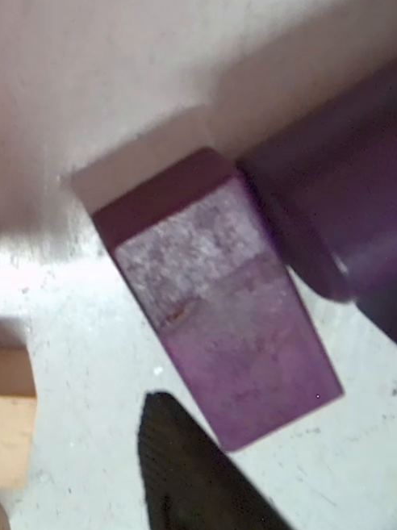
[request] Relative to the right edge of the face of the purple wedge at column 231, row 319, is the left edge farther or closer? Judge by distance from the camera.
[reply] closer
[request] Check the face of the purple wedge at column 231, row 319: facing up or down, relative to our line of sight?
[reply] down
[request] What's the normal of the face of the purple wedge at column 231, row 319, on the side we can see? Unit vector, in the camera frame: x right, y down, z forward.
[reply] (0.37, 0.51, -0.77)
